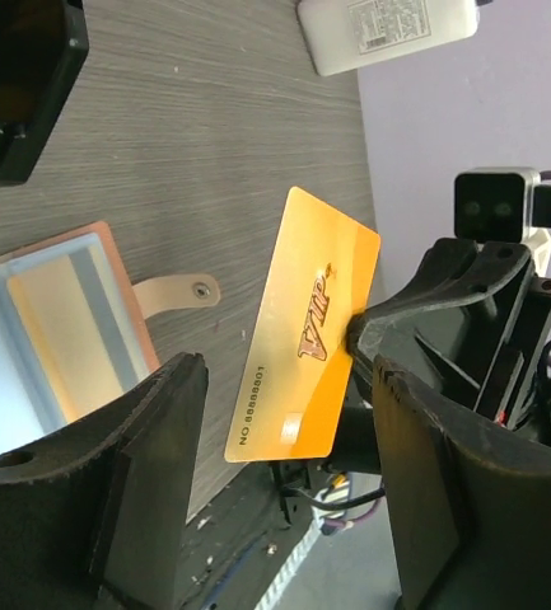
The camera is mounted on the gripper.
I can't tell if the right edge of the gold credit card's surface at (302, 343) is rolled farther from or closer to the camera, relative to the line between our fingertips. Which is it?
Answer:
farther from the camera
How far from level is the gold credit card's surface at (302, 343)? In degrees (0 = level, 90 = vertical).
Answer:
21 deg
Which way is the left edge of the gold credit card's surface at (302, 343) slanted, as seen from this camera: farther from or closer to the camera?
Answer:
closer to the camera
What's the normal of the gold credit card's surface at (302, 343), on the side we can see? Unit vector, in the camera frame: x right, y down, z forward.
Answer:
x=0.69, y=0.16, z=-0.71
